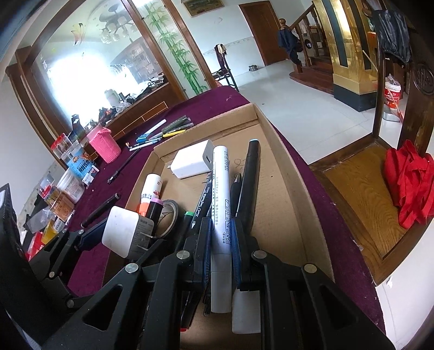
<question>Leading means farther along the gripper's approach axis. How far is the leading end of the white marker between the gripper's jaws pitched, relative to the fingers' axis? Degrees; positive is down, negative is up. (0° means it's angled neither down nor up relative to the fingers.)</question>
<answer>-44</answer>
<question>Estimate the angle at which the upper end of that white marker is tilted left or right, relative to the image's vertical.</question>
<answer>Right by 1 degree.</answer>
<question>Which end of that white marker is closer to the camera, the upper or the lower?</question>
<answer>The lower end.</answer>
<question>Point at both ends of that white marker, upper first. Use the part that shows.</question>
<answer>(221, 146) and (220, 312)</answer>
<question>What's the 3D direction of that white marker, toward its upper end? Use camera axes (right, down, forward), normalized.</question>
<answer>(0.02, -0.84, 0.55)</answer>
